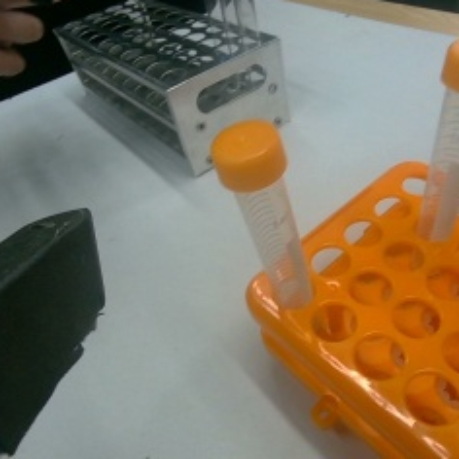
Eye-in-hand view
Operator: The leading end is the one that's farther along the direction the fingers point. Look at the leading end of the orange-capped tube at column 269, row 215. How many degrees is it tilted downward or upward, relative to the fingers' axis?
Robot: 58 deg down.
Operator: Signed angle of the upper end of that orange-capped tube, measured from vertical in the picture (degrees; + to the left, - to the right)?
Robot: 19
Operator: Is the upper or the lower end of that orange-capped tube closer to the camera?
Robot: Upper.
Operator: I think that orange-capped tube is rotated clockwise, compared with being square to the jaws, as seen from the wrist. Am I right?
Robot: No.
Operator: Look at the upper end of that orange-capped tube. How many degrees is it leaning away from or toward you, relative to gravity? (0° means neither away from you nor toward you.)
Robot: 4 deg toward.
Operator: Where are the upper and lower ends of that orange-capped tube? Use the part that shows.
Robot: column 237, row 123 and column 300, row 306
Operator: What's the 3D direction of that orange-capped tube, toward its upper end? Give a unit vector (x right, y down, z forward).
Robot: (-0.29, -0.63, -0.72)
